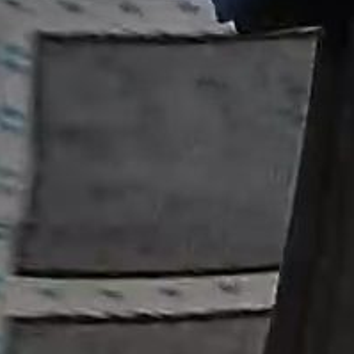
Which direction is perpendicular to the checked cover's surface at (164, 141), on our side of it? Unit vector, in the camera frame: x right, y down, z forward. [0.27, 0.06, -0.96]
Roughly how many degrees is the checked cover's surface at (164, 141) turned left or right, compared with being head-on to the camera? 15° right
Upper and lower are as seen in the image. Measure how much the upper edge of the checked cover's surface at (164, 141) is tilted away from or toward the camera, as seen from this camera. 2° toward the camera
